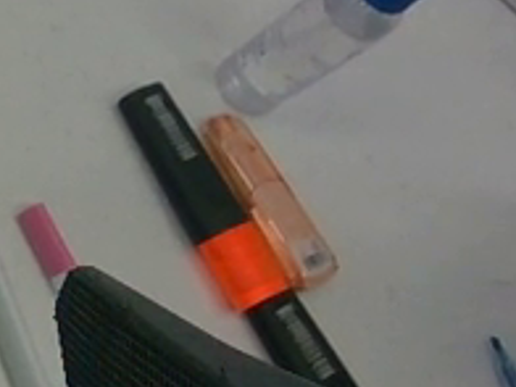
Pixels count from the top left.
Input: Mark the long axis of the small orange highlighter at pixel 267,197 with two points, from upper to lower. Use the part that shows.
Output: 214,116 and 323,281
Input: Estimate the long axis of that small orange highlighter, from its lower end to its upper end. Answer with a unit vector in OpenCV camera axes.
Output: [-0.52, -0.85, 0.09]
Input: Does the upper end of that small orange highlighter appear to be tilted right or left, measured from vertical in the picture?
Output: left
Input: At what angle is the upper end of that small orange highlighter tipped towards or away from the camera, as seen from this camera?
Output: away by 5 degrees
